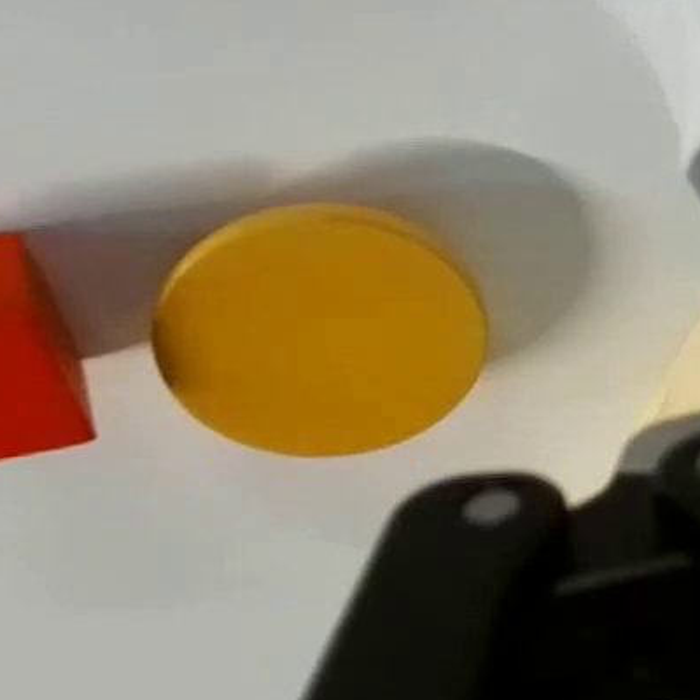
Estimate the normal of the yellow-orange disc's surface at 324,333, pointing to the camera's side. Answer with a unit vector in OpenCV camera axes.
[-0.04, 0.59, -0.81]
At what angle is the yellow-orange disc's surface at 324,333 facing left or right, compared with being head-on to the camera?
4 degrees left
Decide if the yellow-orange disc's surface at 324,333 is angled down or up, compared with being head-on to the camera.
down
